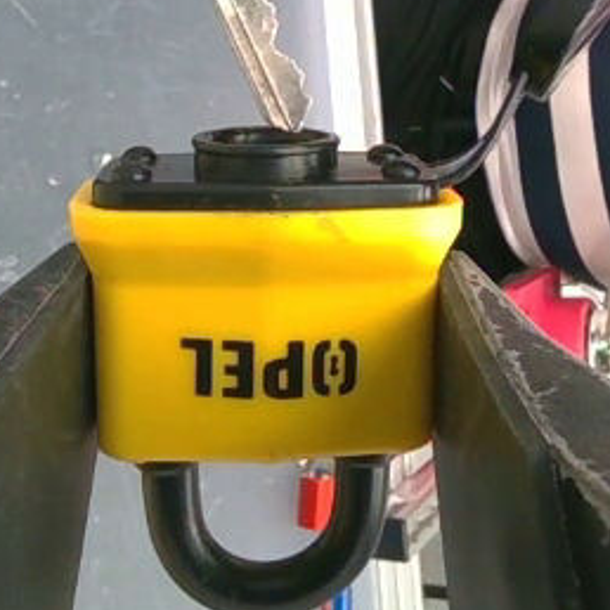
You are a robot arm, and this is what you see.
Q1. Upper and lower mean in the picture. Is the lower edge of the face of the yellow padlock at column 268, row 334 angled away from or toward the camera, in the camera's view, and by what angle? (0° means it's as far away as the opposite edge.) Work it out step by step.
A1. Normal (right, down, forward): x=0.04, y=0.16, z=-0.99
Result: 11° away

